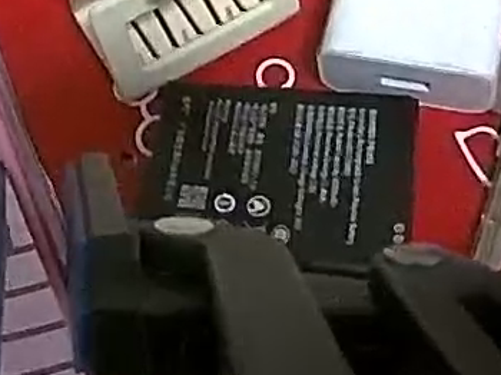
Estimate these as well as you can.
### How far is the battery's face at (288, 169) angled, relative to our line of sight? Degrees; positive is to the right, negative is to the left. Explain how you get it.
Normal (right, down, forward): (-0.03, -0.39, -0.92)
Result: 0

